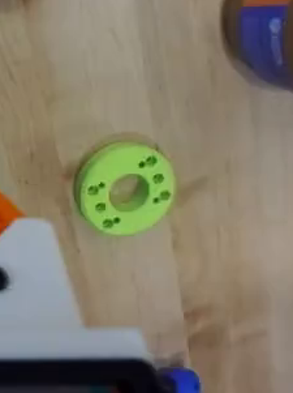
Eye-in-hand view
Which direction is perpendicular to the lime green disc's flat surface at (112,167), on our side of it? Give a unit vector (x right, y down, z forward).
x=0.47, y=0.37, z=-0.80
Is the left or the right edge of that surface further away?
right
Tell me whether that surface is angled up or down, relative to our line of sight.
down
